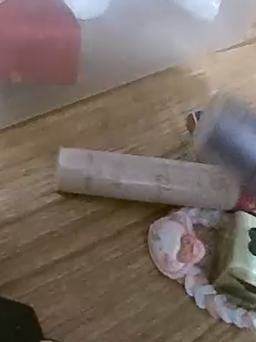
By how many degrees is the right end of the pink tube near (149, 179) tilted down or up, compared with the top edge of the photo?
down by 7°
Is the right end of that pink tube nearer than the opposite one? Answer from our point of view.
no
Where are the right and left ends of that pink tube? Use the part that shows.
(241, 191) and (56, 167)
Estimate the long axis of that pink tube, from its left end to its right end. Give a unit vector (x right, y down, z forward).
x=0.96, y=0.12, z=0.24
